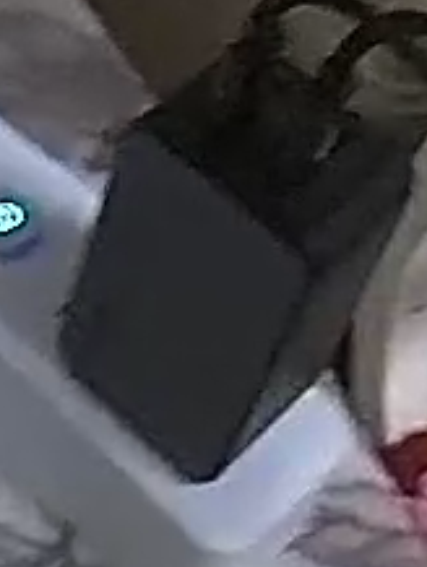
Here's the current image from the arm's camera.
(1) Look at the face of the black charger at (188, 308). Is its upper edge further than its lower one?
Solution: No.
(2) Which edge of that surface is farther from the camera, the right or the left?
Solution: Left.
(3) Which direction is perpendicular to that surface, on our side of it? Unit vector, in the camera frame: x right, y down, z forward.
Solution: [-0.56, 0.49, -0.66]
